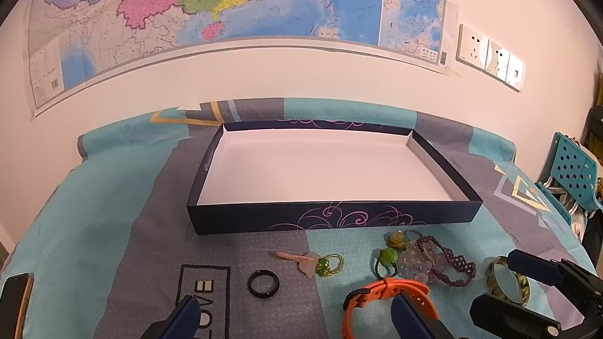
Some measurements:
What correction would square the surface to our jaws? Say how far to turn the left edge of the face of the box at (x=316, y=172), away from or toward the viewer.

Turn it 2 deg away from the viewer

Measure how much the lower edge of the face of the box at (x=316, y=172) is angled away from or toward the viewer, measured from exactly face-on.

57 deg toward

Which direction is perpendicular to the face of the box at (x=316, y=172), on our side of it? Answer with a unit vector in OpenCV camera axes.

[0.06, -0.84, -0.54]

